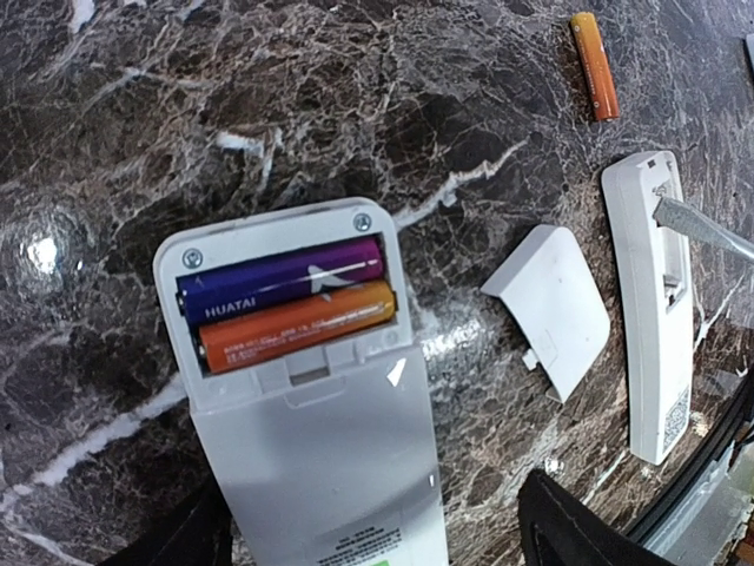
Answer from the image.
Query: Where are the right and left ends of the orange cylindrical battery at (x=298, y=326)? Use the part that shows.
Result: (x=394, y=295) and (x=202, y=355)
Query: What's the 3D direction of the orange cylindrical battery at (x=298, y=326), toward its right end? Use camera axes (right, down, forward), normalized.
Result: [0.89, -0.27, 0.35]
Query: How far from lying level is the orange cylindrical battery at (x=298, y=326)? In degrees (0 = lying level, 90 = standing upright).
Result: 0°
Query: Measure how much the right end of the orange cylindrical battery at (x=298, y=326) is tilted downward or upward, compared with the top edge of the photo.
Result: Up by 17°
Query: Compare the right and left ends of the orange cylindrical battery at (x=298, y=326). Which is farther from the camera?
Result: Right
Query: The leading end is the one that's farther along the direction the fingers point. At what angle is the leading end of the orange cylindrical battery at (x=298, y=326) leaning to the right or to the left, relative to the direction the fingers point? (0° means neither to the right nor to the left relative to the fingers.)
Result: Right by 65°
